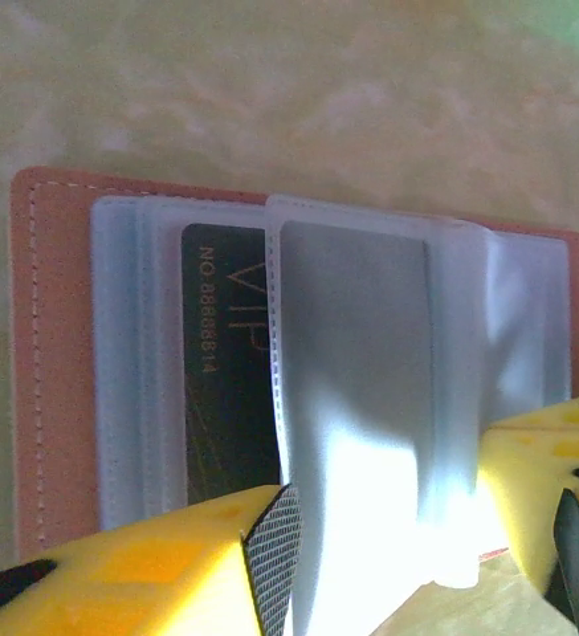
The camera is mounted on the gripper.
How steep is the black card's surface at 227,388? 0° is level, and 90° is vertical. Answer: 10°
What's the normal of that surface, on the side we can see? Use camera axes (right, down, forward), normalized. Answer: (0.17, 0.00, -0.98)
